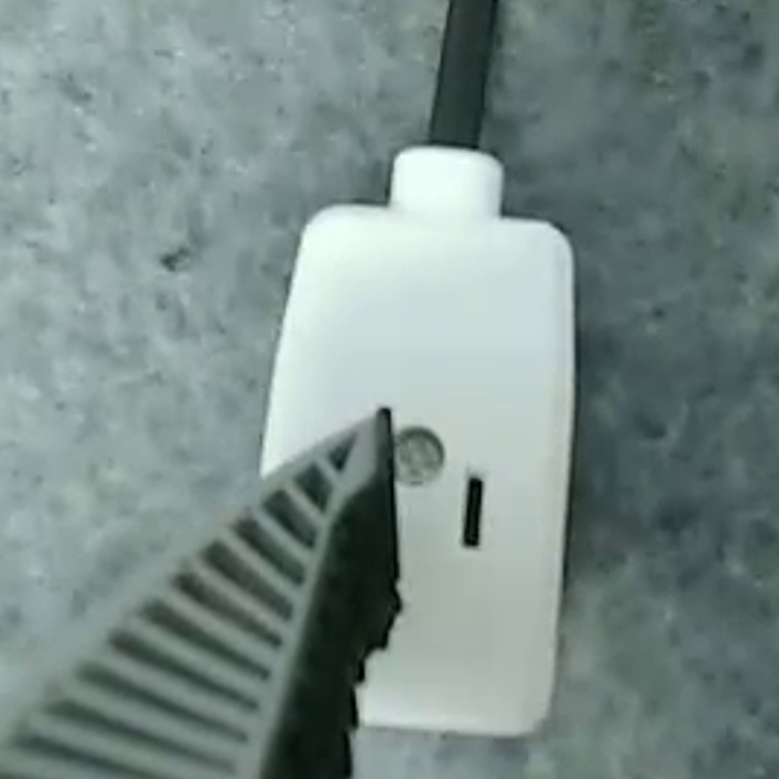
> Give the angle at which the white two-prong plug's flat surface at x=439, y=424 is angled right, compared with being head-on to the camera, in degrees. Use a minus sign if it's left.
-5
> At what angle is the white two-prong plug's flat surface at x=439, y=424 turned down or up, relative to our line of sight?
Down by 8°.
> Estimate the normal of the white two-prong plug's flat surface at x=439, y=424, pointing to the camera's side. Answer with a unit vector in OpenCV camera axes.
[-0.12, 0.11, -0.99]
